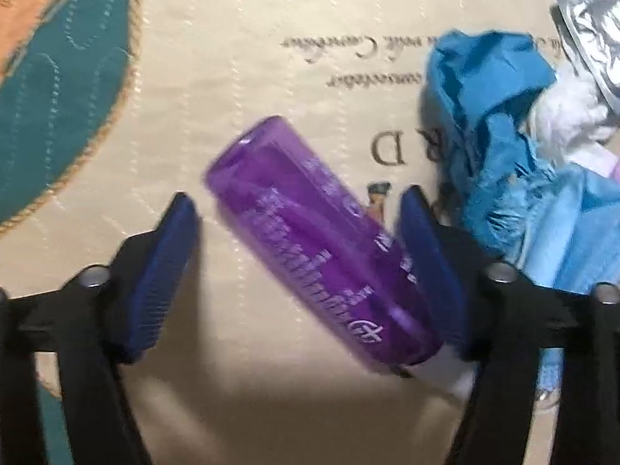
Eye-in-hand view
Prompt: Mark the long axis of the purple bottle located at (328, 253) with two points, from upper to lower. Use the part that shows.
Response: (236, 138) and (425, 362)

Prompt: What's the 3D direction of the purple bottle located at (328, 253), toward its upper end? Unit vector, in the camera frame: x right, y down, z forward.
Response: (-0.62, -0.77, -0.13)

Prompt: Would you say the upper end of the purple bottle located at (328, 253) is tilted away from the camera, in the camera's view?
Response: no

